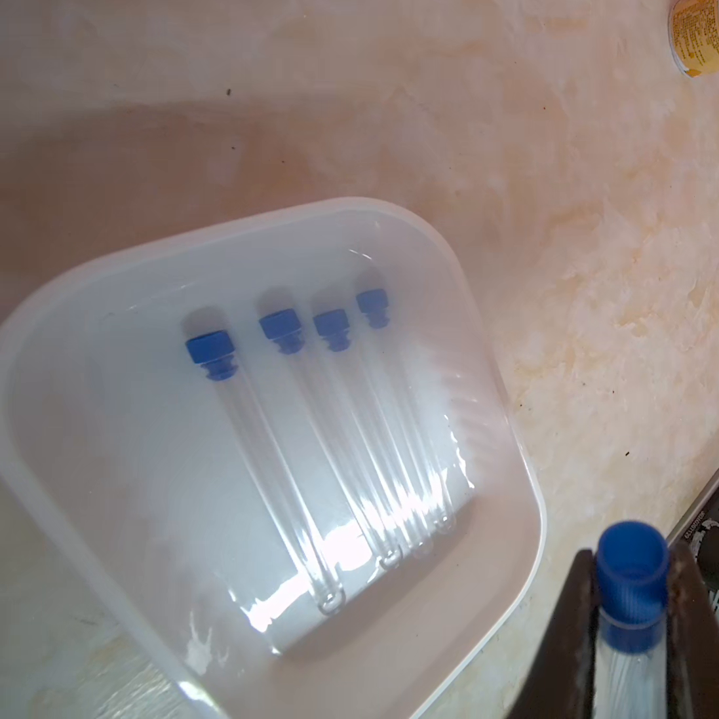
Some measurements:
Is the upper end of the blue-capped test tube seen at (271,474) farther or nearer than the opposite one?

nearer

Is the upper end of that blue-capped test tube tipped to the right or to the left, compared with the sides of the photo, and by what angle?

to the left by 24 degrees

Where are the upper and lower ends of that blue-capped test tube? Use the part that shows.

(207,333) and (334,612)

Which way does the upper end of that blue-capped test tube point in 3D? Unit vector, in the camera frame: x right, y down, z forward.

[-0.32, -0.92, -0.23]

